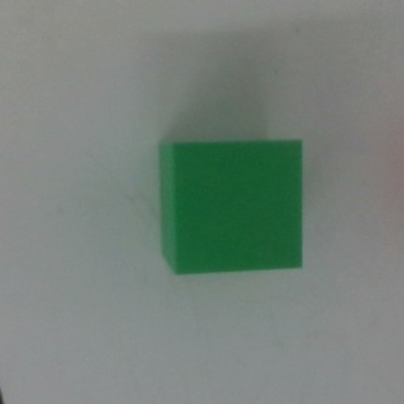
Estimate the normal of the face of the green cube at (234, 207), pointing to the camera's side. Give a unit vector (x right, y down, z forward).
(0.16, 0.02, -0.99)

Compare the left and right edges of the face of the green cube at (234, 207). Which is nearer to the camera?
Left

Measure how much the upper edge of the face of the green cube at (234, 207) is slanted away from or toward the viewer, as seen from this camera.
2 degrees toward

